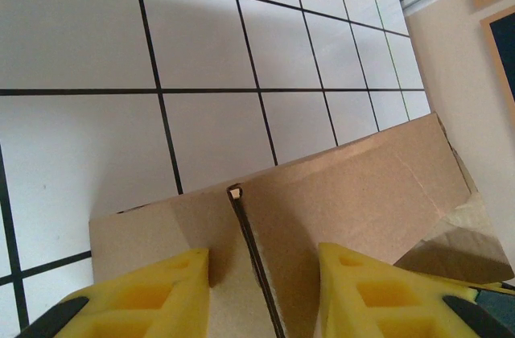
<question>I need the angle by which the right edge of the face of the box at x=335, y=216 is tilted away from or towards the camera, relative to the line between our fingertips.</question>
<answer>40 degrees away from the camera</answer>
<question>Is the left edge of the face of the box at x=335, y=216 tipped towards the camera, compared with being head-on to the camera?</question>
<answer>yes</answer>
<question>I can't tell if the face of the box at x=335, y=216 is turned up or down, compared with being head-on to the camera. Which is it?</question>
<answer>up</answer>
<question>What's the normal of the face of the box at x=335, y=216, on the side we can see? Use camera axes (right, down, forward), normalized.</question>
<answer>(0.63, -0.18, -0.75)</answer>
